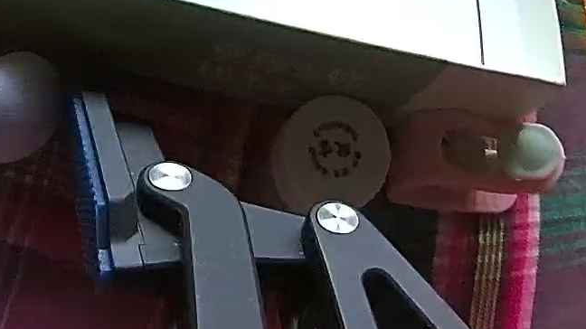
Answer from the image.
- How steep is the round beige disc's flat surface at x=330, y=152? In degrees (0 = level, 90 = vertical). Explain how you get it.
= Normal (right, down, forward): x=0.32, y=-0.25, z=-0.91
Up: x=0.32, y=-0.26, z=-0.91
Result: 1 degree
